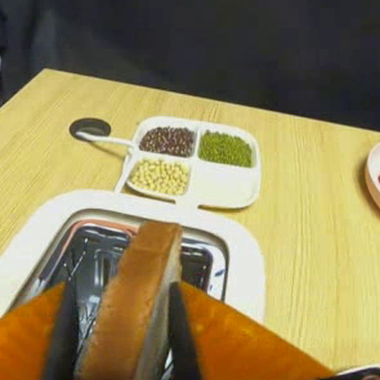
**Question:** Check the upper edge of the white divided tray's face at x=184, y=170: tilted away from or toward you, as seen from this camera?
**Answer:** Away.

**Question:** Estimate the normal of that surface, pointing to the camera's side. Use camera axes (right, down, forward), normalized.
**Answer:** [0.16, -0.69, -0.70]

